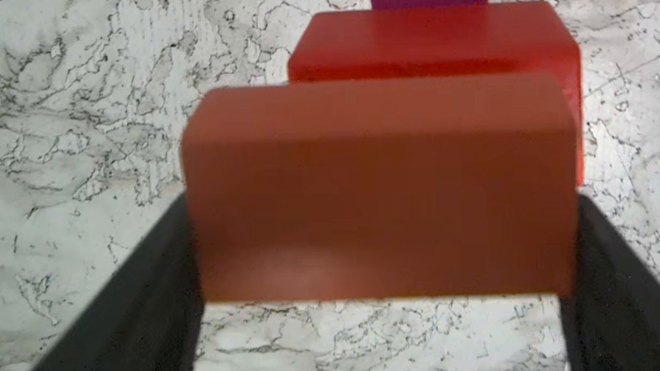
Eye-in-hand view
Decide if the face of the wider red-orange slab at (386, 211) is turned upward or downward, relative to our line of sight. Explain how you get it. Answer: Normal (right, down, forward): x=-0.12, y=0.59, z=-0.79
Result: down
